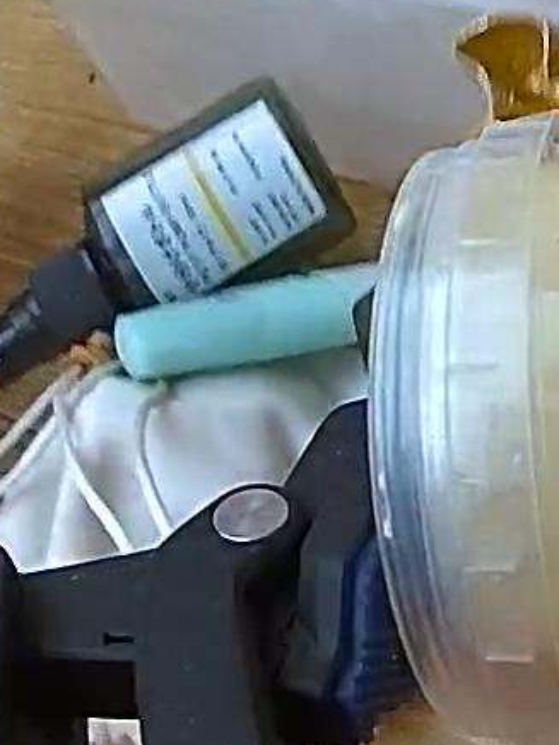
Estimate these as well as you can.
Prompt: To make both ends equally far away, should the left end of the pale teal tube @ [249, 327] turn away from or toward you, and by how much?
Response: Turn it away from me by 13°

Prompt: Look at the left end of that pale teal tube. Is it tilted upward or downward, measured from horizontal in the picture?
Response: Downward

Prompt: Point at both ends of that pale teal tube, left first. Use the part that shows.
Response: [115, 356] and [384, 296]

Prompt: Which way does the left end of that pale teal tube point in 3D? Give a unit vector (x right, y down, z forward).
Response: x=-0.94, y=0.25, z=-0.24

